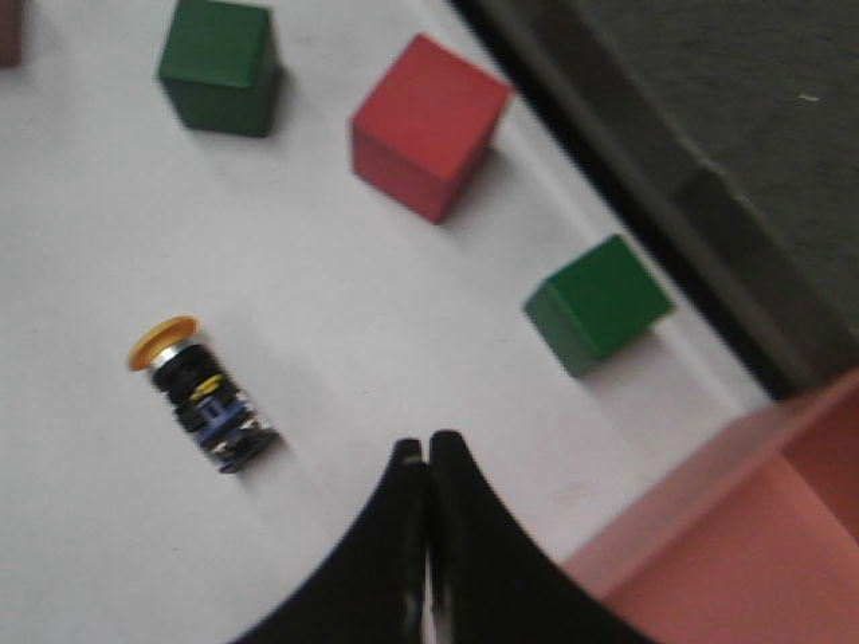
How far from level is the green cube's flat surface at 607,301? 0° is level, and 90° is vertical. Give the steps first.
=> Normal (right, down, forward): x=0.04, y=-0.21, z=-0.98
Up: x=0.08, y=-0.21, z=-0.98
Result: 3°
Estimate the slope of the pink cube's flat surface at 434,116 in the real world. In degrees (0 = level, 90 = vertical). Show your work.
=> Normal (right, down, forward): x=0.07, y=-0.19, z=-0.98
Up: x=0.08, y=-0.21, z=-0.98
Result: 1°
